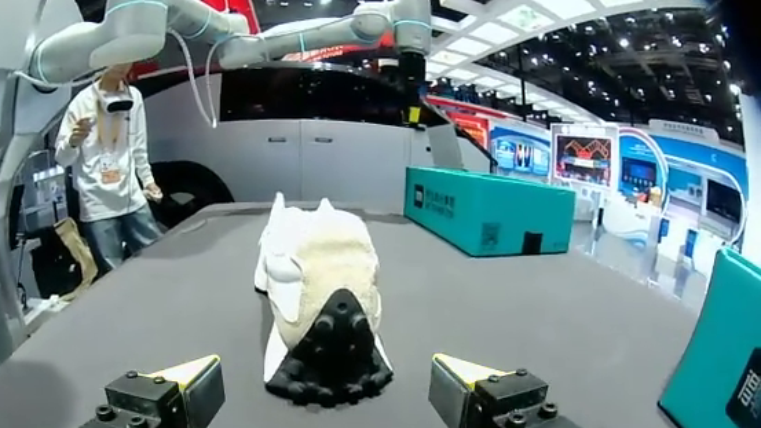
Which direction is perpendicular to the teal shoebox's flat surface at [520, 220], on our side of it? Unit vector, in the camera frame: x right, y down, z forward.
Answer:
x=0.27, y=0.17, z=-0.95
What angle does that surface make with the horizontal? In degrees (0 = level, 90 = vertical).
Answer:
90°
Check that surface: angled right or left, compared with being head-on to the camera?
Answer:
right
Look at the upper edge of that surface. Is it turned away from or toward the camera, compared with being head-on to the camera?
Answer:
toward the camera
